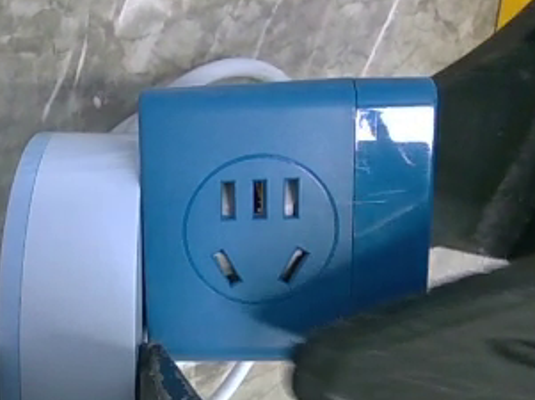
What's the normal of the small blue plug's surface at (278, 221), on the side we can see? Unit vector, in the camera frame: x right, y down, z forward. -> [0.11, 0.10, -0.99]
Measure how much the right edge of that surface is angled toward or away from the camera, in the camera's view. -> away by 7 degrees
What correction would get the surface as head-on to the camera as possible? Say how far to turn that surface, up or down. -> turn it up by 8 degrees
